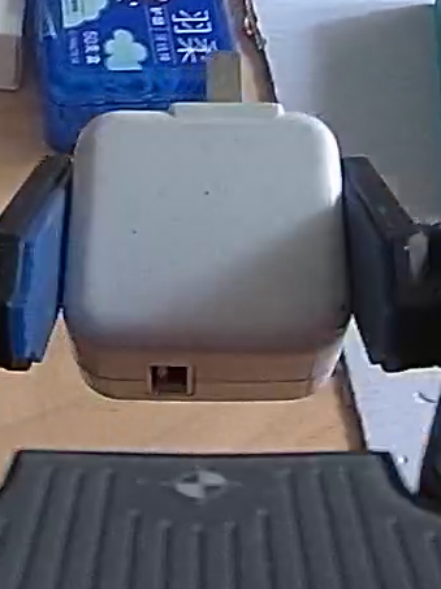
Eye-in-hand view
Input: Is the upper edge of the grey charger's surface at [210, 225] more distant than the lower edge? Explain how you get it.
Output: Normal (right, down, forward): (0.01, -0.41, -0.91)
Result: yes
